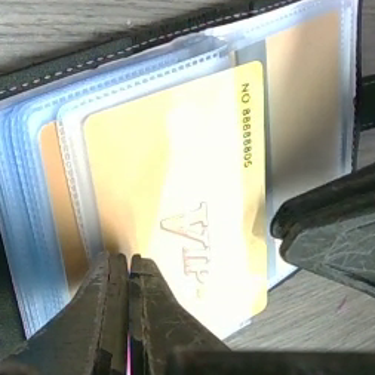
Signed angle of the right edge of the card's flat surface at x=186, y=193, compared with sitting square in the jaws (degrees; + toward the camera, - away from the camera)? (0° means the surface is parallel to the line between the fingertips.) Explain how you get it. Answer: Normal (right, down, forward): (0.67, 0.24, -0.70)
Line between the fingertips: (1.00, 0.00, 0.10)
Result: -37
